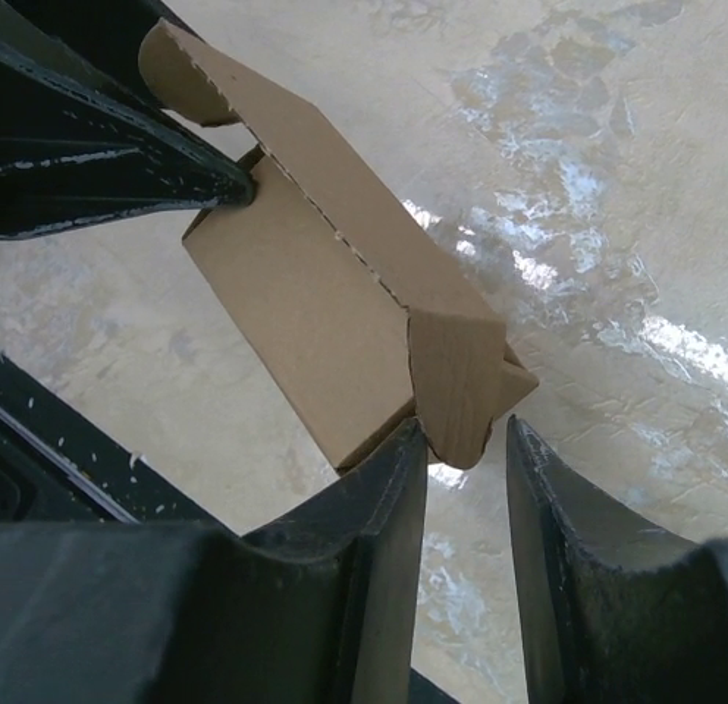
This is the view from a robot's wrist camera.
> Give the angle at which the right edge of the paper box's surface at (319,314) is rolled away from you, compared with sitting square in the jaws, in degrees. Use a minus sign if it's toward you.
-19
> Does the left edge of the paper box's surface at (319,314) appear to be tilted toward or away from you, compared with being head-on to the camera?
away from me
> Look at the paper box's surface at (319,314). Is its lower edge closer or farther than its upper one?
closer
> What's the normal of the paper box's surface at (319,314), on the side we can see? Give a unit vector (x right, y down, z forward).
x=-0.49, y=-0.08, z=-0.87
